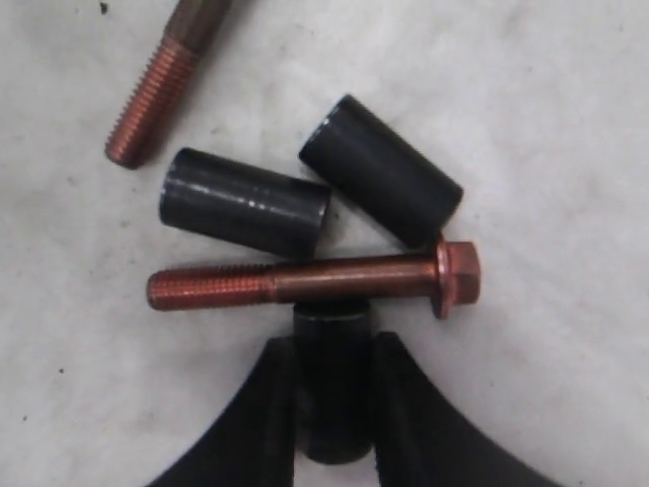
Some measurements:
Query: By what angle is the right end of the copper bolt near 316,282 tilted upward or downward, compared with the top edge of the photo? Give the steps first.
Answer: Ends: right 480,273; left 147,292
Result: Upward by 3°
